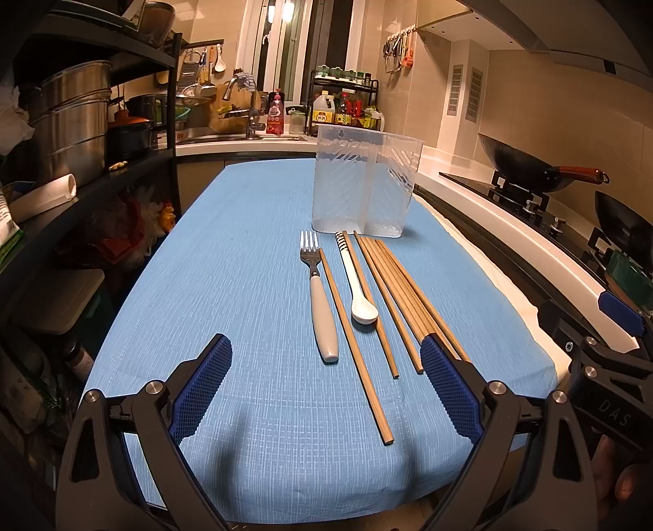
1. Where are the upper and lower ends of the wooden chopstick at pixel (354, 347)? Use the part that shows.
(319, 248) and (388, 444)
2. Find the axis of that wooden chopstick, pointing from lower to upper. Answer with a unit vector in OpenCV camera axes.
[-0.20, -0.55, 0.81]
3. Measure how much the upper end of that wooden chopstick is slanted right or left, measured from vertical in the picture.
20° left
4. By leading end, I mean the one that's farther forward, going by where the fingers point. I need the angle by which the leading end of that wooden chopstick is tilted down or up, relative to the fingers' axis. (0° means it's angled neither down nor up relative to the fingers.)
18° up
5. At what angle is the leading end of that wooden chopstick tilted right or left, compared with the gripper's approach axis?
12° left
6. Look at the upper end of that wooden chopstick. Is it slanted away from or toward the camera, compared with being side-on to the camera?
away
